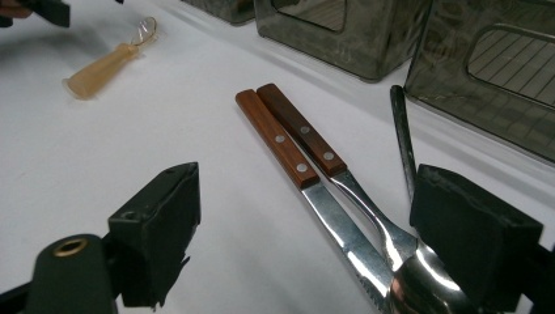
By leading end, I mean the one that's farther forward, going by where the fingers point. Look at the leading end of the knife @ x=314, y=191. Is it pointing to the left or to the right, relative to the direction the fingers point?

To the left.

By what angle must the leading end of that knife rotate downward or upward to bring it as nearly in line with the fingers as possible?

Turn it 32 degrees downward.

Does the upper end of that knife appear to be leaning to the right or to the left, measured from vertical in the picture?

To the left.

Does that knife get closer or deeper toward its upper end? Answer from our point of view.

Deeper.

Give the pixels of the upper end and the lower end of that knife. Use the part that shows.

x=242, y=91 and x=397, y=307

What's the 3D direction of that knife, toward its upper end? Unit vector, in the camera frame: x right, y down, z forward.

(-0.46, -0.68, 0.57)

